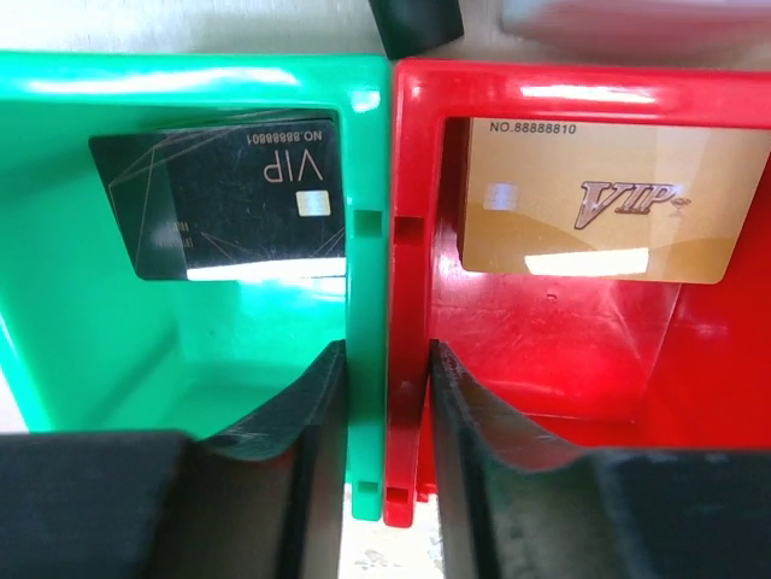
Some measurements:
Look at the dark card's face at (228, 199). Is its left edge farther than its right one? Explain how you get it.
Normal (right, down, forward): x=-0.13, y=0.43, z=-0.89
Result: yep
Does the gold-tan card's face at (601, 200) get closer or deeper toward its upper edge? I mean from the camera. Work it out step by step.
Normal (right, down, forward): x=-0.08, y=0.48, z=-0.87
Result: closer
